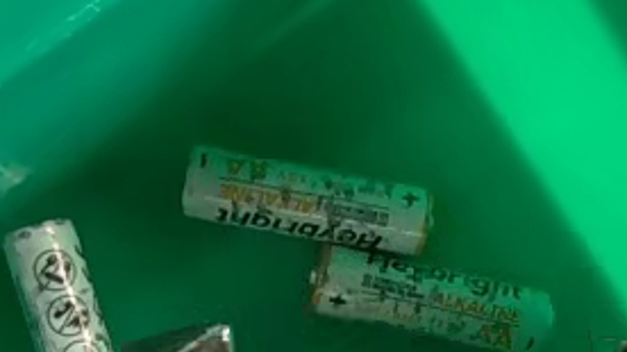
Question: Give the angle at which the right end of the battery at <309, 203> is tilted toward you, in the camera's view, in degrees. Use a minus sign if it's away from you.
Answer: -1

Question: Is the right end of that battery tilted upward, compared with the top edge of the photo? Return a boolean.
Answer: False

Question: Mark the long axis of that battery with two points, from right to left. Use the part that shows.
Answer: <431, 222> and <185, 184>

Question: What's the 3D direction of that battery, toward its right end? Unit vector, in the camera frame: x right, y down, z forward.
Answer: x=0.99, y=0.15, z=0.02

